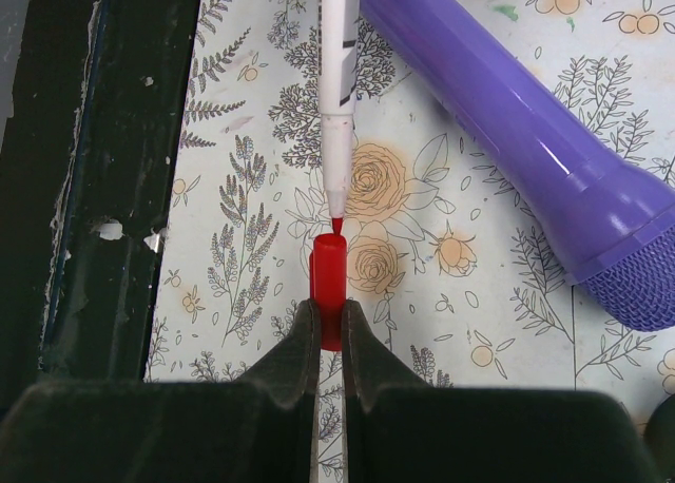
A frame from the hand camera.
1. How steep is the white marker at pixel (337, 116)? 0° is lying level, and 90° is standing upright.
36°
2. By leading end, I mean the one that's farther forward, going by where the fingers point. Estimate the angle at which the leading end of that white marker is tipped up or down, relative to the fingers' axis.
up by 70°
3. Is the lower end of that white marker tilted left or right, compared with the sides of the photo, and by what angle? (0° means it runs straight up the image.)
0°
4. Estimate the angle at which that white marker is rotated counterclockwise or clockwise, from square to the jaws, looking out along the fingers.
0°
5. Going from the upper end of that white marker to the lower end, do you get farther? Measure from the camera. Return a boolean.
true
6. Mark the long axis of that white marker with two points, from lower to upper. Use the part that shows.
(337, 217) and (337, 0)
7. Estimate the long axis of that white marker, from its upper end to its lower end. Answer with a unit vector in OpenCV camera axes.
(0.00, 0.88, 0.47)
